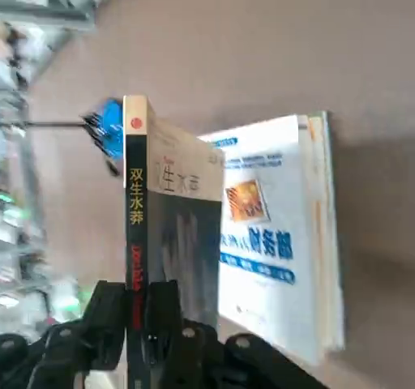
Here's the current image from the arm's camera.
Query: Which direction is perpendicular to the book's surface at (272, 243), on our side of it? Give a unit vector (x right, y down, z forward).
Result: x=-0.78, y=0.16, z=-0.61
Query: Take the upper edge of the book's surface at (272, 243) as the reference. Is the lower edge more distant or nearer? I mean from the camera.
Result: more distant
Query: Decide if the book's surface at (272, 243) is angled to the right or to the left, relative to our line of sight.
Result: left
